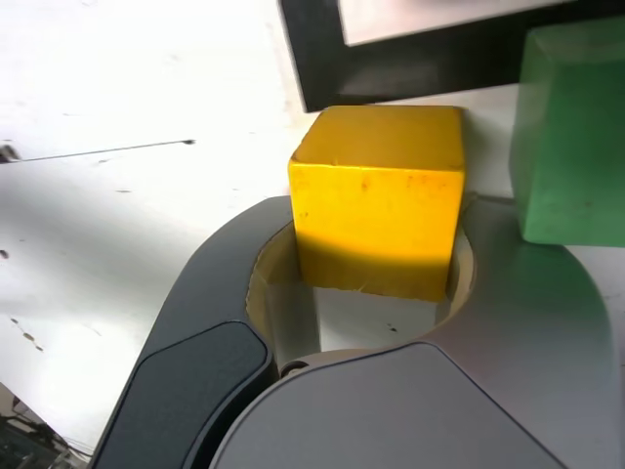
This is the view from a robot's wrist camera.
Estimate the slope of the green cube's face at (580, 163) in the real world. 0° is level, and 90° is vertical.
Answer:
4 deg.
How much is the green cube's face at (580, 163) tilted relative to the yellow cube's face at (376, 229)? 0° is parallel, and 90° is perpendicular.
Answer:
3 deg.
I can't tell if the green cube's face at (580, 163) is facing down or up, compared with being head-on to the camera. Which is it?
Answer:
Down.
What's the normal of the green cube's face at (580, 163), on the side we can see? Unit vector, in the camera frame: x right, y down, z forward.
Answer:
(-0.33, 0.53, -0.78)
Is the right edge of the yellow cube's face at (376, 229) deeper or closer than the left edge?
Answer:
Closer.
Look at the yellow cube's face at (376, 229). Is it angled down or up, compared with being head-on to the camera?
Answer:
Down.
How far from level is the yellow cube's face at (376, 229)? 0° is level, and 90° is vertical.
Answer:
4 deg.
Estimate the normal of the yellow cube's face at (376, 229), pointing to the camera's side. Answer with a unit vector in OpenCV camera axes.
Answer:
(-0.28, 0.54, -0.79)
